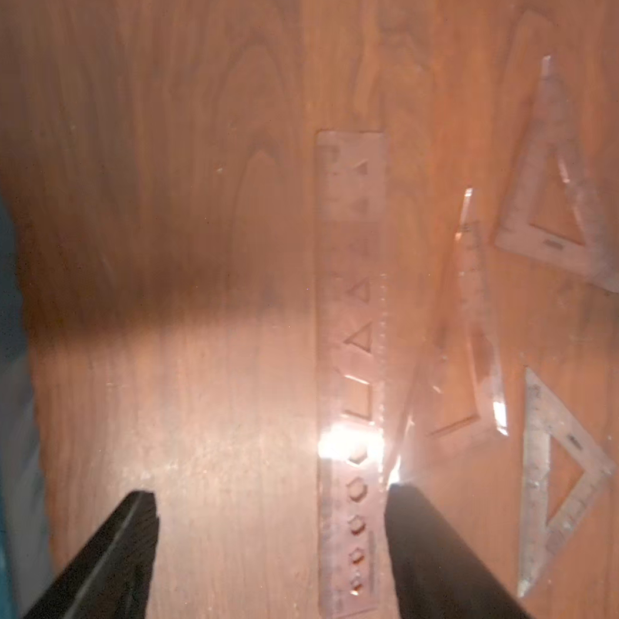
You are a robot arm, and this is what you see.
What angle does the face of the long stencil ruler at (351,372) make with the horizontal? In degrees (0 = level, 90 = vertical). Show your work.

Normal (right, down, forward): (0.30, 0.18, -0.94)
Up: (0.30, 0.18, -0.94)
Result: 0 deg

